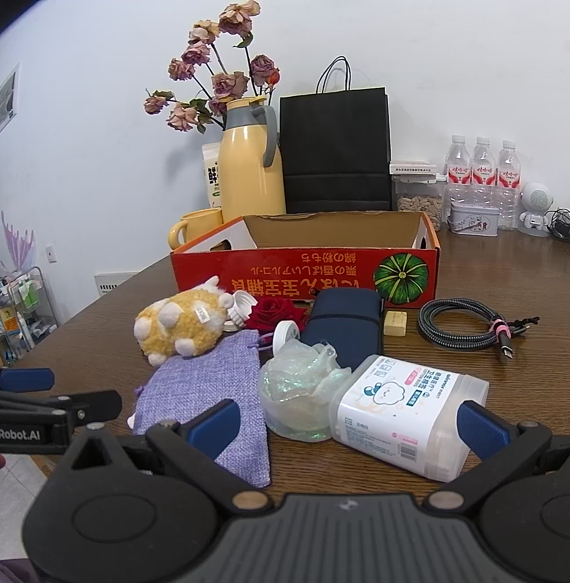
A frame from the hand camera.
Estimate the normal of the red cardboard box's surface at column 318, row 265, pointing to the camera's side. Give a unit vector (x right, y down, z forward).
(-0.30, 0.44, -0.85)
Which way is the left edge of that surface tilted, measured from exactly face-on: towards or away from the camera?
away
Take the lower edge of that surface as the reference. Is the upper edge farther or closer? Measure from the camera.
closer
